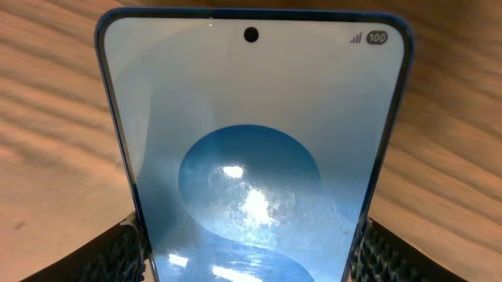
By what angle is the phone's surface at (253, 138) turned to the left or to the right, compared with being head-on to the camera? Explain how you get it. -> Normal (right, down, forward): x=-0.05, y=0.44, z=-0.90
Result: Left by 2 degrees
